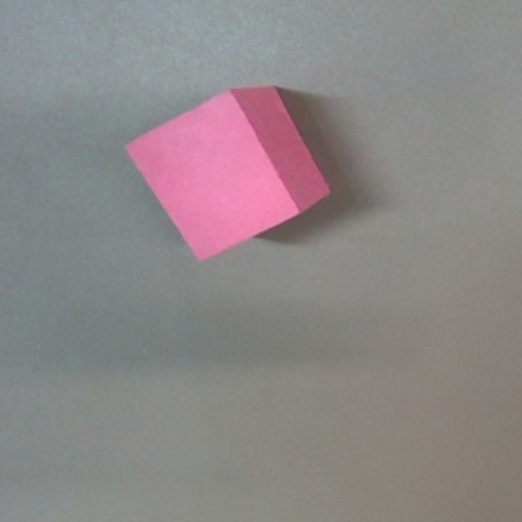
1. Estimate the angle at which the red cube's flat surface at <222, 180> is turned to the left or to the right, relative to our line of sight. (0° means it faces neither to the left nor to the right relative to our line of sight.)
Left by 24°.
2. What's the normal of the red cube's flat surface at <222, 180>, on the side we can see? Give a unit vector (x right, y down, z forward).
(-0.35, 0.28, -0.89)
